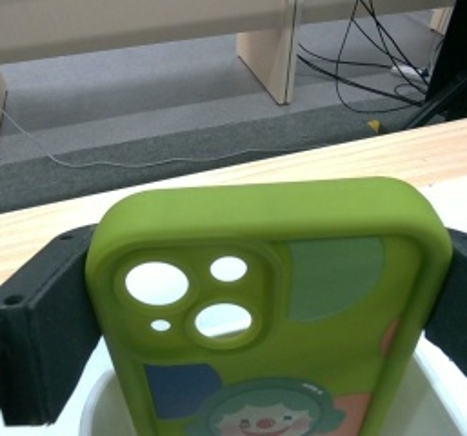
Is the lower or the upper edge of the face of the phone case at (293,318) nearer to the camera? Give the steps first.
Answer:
Normal (right, down, forward): [0.08, 0.58, -0.81]
Result: upper
